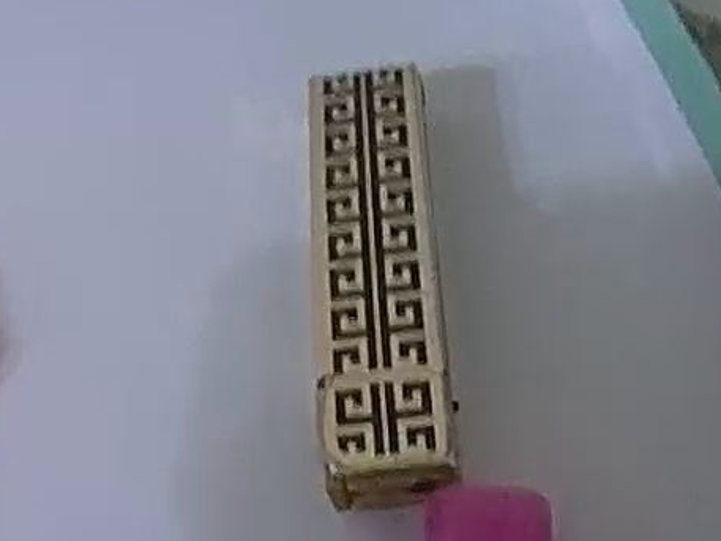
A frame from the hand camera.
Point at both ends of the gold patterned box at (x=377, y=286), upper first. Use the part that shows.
(x=368, y=67) and (x=390, y=506)
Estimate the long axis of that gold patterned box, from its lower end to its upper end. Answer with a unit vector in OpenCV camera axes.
[-0.04, -0.85, 0.52]
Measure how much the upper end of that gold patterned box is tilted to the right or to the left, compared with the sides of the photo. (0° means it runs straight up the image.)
left by 3 degrees
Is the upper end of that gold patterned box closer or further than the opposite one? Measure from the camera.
further
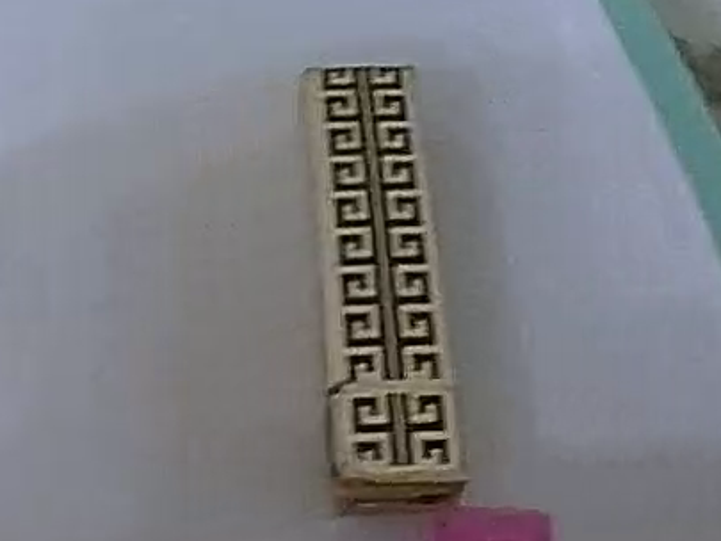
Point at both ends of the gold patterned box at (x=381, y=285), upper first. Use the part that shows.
(x=353, y=63) and (x=402, y=508)
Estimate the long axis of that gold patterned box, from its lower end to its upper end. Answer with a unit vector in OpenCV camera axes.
[-0.09, -0.87, 0.48]
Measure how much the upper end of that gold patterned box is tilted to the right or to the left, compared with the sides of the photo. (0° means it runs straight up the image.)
left by 6 degrees
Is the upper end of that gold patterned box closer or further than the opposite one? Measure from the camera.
further
